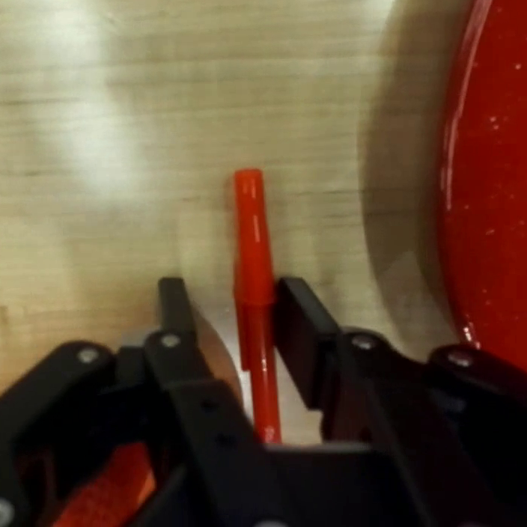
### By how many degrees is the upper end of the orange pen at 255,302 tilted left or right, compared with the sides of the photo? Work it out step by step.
Ends: upper 246,168; lower 264,442
Result: Left by 4°

